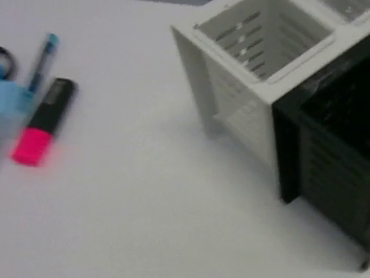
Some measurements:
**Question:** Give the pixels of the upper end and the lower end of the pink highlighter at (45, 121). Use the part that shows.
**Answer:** (68, 78) and (22, 164)

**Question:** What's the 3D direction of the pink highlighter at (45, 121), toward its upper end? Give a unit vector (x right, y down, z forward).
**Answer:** x=0.28, y=-0.77, z=0.58

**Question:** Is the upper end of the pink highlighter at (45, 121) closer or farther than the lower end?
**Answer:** Farther

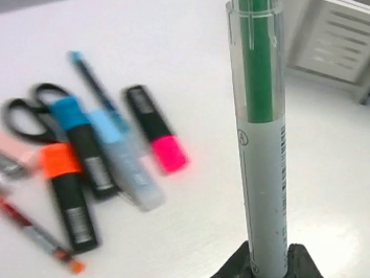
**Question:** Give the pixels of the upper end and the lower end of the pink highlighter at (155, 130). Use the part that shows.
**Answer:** (131, 87) and (177, 170)

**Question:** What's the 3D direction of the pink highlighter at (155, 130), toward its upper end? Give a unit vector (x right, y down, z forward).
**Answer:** x=-0.42, y=-0.77, z=0.48

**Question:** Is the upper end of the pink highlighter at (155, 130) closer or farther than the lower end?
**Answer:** Farther

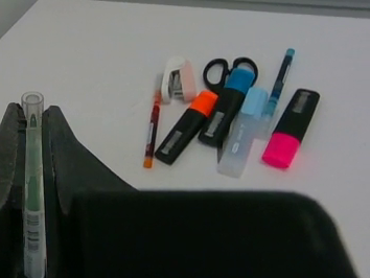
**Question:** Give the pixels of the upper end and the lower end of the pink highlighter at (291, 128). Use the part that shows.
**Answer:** (309, 89) and (273, 166)

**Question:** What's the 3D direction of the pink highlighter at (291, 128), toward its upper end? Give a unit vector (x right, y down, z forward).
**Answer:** x=0.46, y=-0.73, z=0.51

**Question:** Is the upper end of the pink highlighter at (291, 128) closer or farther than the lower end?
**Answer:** Farther

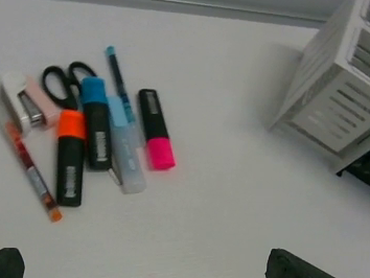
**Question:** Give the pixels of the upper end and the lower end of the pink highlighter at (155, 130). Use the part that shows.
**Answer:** (146, 88) and (163, 170)

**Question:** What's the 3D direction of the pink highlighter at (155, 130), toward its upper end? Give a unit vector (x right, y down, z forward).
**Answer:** x=-0.21, y=-0.82, z=0.53

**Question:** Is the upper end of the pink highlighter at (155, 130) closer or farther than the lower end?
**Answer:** Farther

